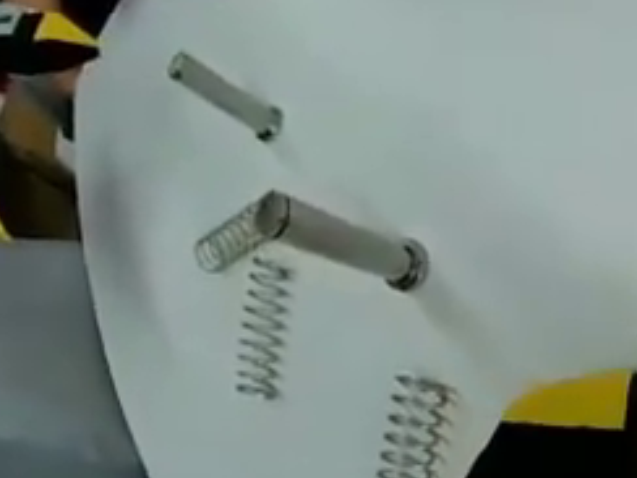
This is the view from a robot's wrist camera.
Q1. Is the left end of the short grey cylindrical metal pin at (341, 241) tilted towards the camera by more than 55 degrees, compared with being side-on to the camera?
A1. No.

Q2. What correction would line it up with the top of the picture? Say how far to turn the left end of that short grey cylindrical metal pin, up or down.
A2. Turn it down by 20 degrees.

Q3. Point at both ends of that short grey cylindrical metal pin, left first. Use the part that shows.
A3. (255, 209) and (428, 270)

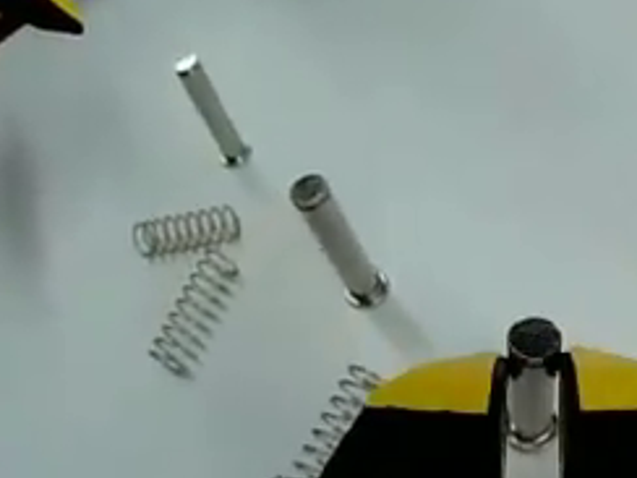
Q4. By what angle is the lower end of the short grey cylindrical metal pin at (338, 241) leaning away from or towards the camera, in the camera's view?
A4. Away from the camera by 50 degrees.

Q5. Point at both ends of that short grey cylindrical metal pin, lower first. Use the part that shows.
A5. (377, 304) and (301, 177)

